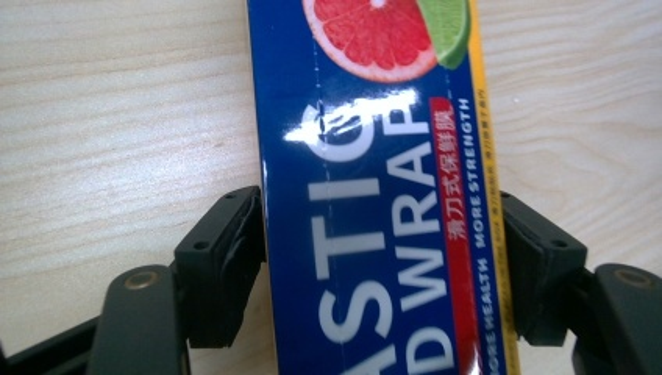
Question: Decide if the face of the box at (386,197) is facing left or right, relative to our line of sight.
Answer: Right.

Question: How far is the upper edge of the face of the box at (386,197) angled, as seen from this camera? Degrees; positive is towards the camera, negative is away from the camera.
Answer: -4

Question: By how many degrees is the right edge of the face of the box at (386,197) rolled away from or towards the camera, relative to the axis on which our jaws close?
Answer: 7 degrees away.

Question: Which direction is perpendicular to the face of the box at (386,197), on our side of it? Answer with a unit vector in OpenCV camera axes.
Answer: (0.12, -0.09, -0.99)

